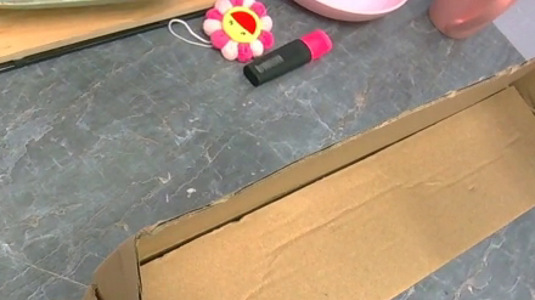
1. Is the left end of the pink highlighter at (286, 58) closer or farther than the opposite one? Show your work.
Ends: left (245, 77); right (330, 39)
Axis, right to left (right, down, forward): (-0.72, 0.35, -0.60)
Result: Closer
